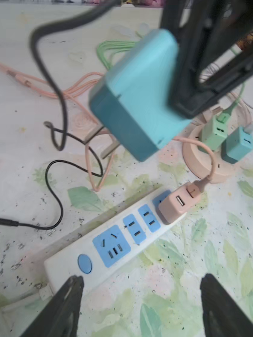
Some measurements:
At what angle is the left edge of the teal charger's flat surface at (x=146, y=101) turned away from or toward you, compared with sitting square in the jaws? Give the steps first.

Normal (right, down, forward): [0.08, 0.48, -0.87]
Line between the fingertips: [1.00, 0.00, -0.07]
Result: 8 deg toward me

